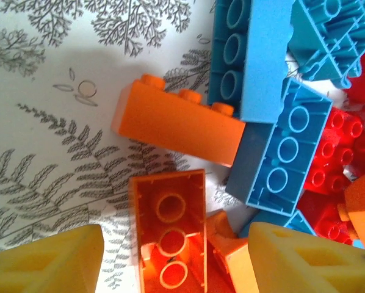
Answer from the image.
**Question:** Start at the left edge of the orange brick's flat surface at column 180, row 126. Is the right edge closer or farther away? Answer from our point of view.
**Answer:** Farther away.

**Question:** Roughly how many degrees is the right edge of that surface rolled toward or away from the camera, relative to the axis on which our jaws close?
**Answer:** Away by 19°.

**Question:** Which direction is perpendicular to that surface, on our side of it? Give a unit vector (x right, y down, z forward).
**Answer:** (0.36, 0.15, -0.92)

